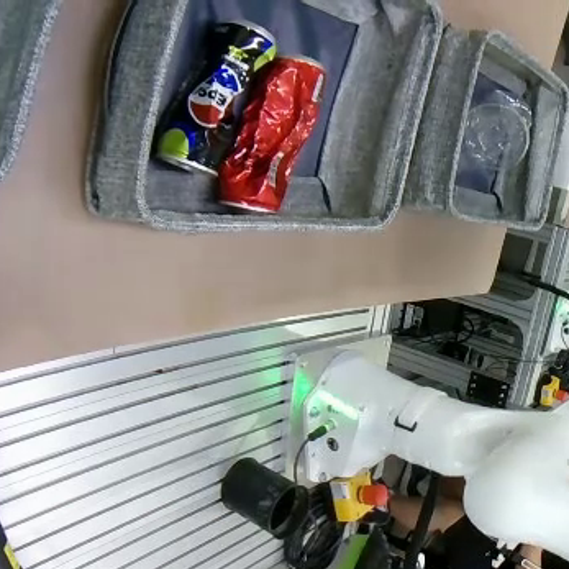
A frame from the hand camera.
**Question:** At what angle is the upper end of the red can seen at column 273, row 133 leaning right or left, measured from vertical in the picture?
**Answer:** 24 degrees right

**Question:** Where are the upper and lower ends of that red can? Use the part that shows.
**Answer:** column 308, row 58 and column 241, row 210

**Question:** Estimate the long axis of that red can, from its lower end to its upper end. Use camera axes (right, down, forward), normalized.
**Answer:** [0.33, -0.94, -0.08]

